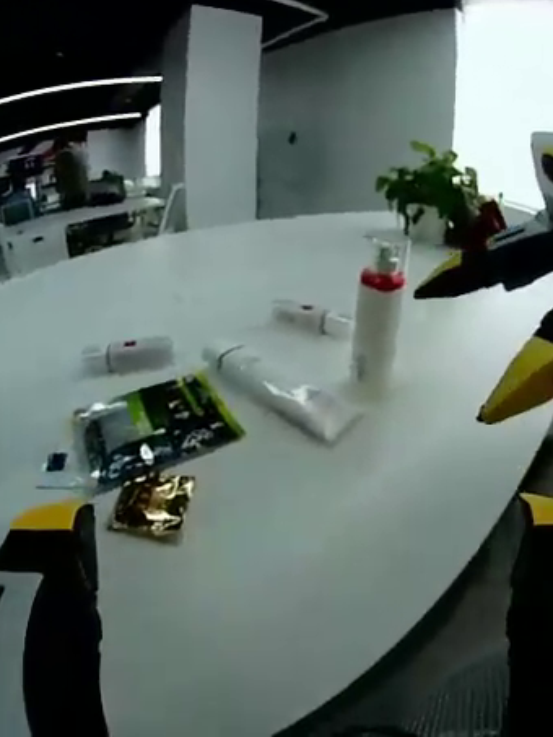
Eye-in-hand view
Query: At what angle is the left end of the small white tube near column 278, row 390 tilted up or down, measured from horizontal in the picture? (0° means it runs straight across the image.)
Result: up by 31°
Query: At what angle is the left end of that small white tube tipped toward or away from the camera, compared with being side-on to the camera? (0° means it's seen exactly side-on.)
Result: away from the camera by 29°
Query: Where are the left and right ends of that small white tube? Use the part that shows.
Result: column 206, row 345 and column 350, row 432
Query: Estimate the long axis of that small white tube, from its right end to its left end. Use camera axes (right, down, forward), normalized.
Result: (-0.76, -0.43, 0.49)
